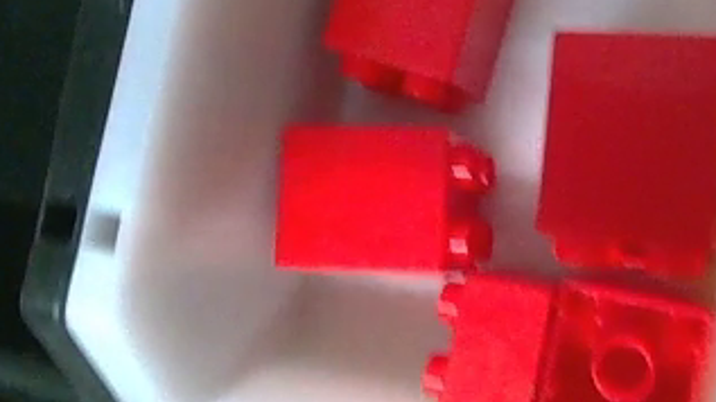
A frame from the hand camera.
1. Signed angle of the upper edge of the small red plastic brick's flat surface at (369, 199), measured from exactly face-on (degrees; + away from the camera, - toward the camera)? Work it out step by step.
Normal (right, down, forward): (-0.36, -0.04, -0.93)
Result: 2
